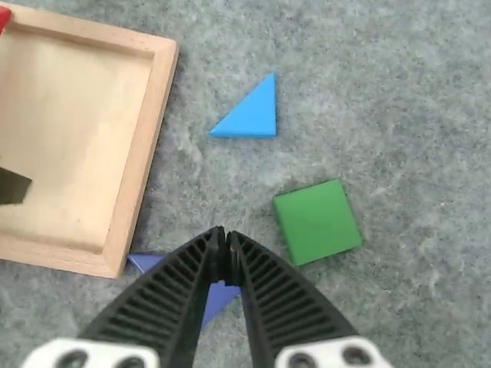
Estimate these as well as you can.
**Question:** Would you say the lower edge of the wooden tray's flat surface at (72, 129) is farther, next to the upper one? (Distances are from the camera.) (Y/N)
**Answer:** N

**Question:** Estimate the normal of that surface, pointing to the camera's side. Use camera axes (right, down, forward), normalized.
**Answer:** (0.06, -0.15, -0.99)

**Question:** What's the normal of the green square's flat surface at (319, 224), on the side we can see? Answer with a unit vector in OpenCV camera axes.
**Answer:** (0.04, -0.18, -0.98)

